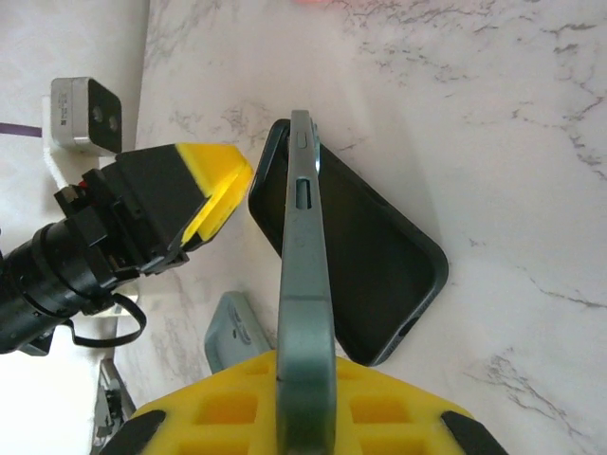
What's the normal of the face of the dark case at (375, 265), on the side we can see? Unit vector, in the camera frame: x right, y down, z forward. (-0.77, -0.05, -0.63)
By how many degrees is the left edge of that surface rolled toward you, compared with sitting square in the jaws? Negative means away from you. -50
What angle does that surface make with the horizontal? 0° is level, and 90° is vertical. 0°
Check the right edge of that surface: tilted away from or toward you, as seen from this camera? Toward
